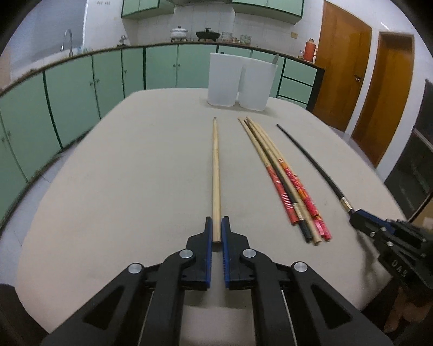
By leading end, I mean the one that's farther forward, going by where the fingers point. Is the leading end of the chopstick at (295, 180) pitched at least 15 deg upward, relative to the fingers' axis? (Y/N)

Y

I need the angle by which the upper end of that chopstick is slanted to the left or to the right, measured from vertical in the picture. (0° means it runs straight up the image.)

left by 31 deg

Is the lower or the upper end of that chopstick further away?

upper

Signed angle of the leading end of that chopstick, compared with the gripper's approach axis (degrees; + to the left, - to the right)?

7

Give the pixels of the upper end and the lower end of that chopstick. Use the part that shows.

(255, 122) and (327, 241)

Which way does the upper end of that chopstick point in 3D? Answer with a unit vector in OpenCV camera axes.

[-0.12, -0.65, 0.75]

